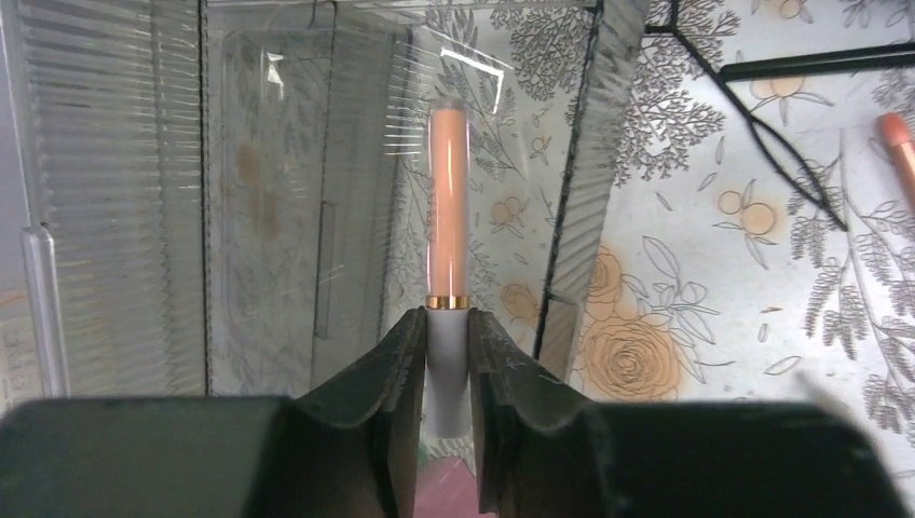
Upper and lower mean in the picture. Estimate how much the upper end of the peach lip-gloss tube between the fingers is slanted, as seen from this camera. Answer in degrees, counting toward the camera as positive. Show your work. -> Ends: upper 450,98; lower 447,437
Axis, lower to upper (right, down, forward): [0.01, -0.99, 0.11]
Result: -6
